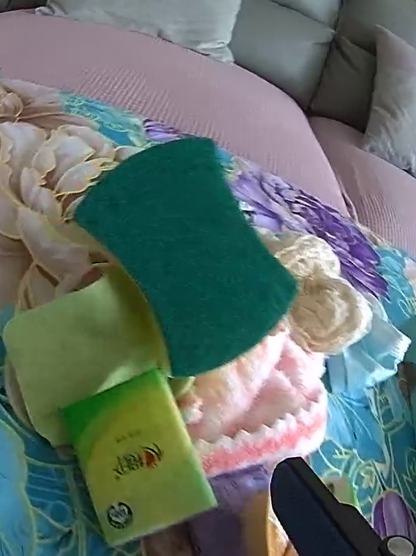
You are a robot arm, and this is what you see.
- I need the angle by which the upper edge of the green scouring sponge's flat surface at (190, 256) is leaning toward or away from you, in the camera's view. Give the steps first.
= Normal (right, down, forward): x=0.35, y=-0.07, z=-0.93
Result: Away from me by 7°
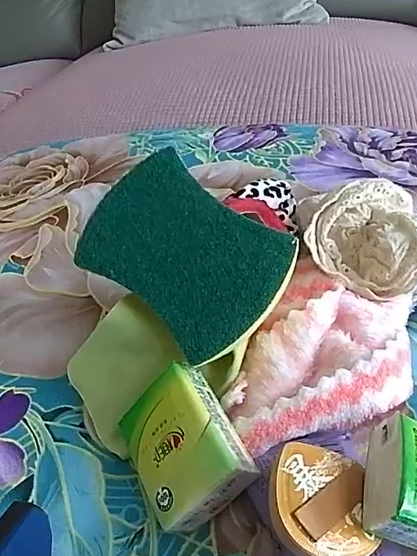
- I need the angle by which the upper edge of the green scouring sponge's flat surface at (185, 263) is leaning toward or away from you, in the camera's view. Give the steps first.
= Normal (right, down, forward): x=-0.18, y=-0.17, z=-0.97
Result: Away from me by 12°
